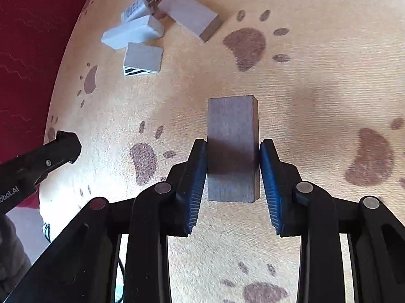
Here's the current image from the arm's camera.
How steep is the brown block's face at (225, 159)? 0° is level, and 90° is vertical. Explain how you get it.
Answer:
Normal (right, down, forward): [-0.20, -0.03, -0.98]
Up: [-0.48, -0.03, -0.87]
Result: 18 degrees
